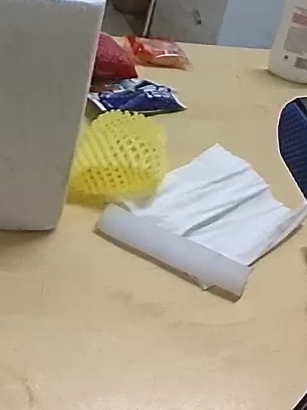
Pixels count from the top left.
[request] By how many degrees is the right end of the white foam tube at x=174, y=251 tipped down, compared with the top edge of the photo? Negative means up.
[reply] 26
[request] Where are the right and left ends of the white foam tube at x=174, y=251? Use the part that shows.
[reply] x=247, y=284 and x=102, y=212
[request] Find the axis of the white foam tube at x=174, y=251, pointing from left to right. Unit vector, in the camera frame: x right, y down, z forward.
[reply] x=0.86, y=0.47, z=-0.22
